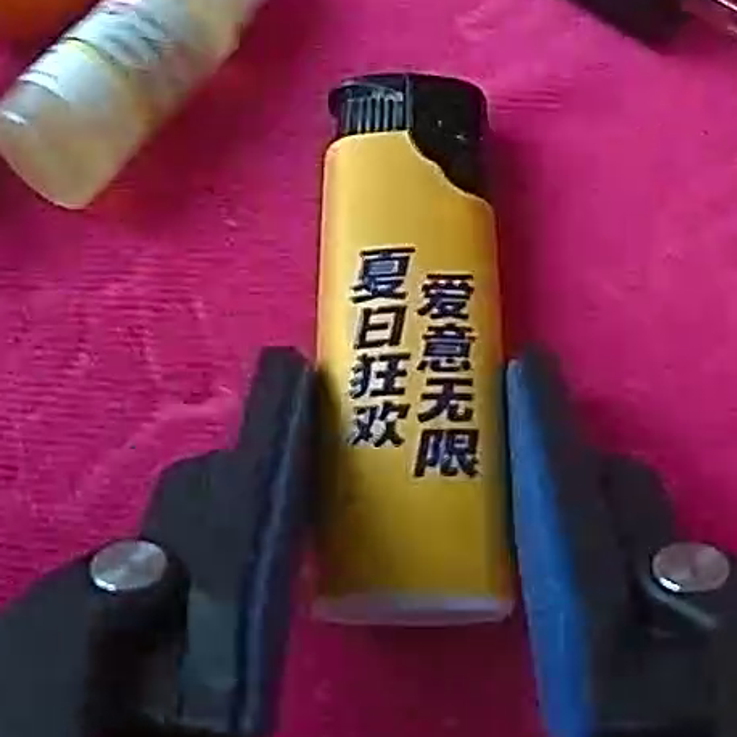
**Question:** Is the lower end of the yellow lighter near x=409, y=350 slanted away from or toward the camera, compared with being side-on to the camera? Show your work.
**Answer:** Ends: lower x=420, y=623; upper x=398, y=74
Axis, upper to lower (right, down, forward): [0.01, 0.89, -0.45]
Result: toward the camera

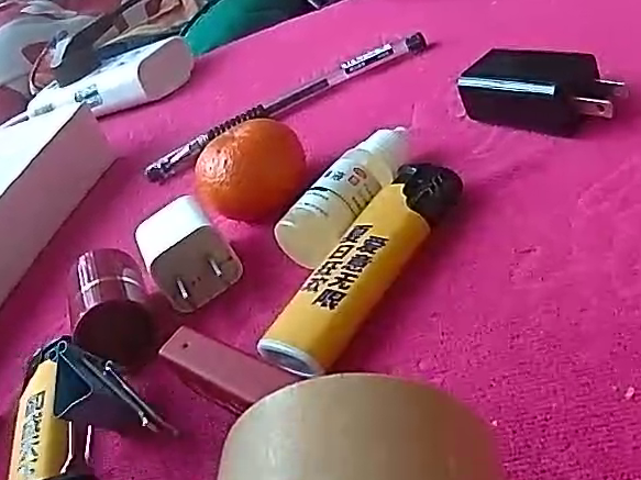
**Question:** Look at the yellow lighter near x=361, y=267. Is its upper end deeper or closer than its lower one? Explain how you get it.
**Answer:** Ends: upper x=442, y=164; lower x=282, y=372
Axis, lower to upper (right, down, forward): [0.56, -0.68, 0.48]
Result: deeper

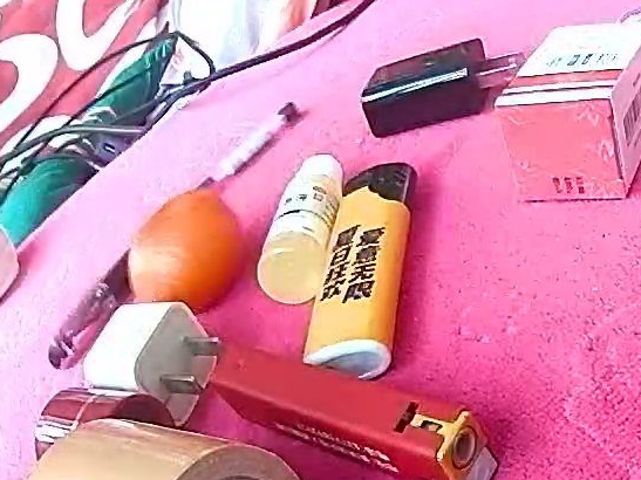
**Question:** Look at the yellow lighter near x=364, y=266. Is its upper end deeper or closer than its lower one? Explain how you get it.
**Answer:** Ends: upper x=387, y=160; lower x=348, y=373
Axis, lower to upper (right, down, forward): [0.16, -0.61, 0.78]
Result: deeper

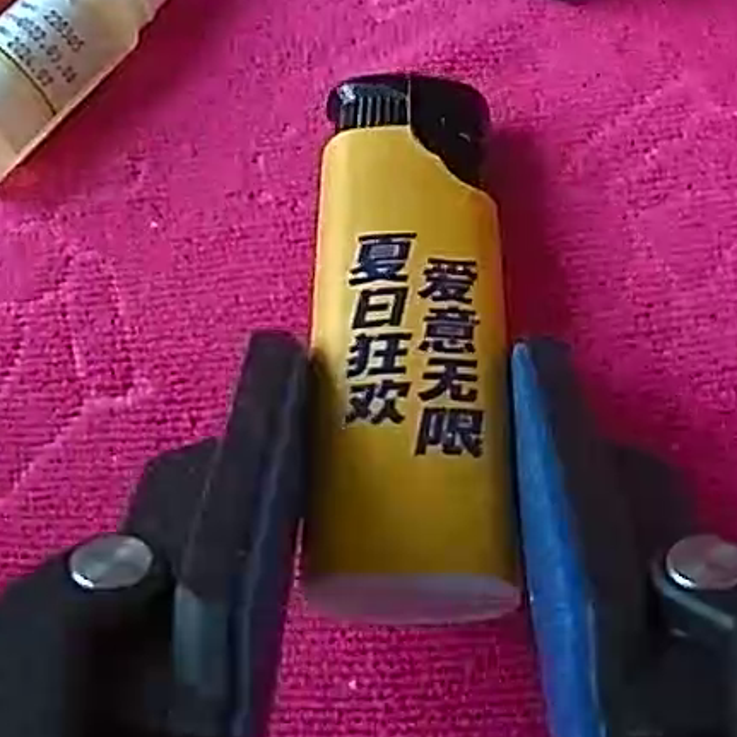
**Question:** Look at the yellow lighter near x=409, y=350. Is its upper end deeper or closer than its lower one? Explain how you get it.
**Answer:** Ends: upper x=399, y=74; lower x=419, y=624
Axis, lower to upper (right, down, forward): [-0.01, -0.84, 0.54]
Result: deeper

